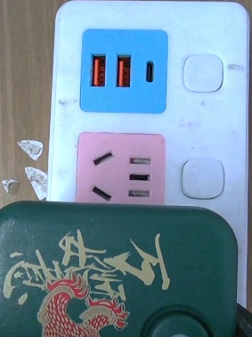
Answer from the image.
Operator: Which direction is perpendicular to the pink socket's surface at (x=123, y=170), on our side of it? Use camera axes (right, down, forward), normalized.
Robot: (0.03, -0.17, -0.99)
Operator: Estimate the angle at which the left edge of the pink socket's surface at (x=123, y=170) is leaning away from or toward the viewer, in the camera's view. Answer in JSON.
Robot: {"direction": "toward", "degrees": 1}
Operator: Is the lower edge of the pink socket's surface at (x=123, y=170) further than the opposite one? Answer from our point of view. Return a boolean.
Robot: False
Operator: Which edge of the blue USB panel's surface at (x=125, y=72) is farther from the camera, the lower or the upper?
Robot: Upper
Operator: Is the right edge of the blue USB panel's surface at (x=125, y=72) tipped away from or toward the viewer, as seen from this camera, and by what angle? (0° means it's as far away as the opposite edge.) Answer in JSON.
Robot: {"direction": "away", "degrees": 1}
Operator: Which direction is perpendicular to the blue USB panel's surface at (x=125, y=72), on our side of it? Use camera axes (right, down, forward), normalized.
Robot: (0.02, -0.17, -0.99)
